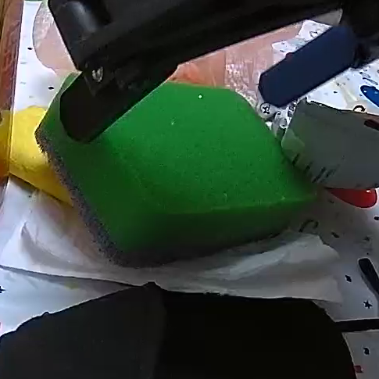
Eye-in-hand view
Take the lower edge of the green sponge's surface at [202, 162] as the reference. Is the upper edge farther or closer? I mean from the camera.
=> Farther.
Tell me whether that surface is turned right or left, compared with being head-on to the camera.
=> Right.
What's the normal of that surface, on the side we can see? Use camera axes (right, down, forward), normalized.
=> x=0.56, y=-0.61, z=-0.56
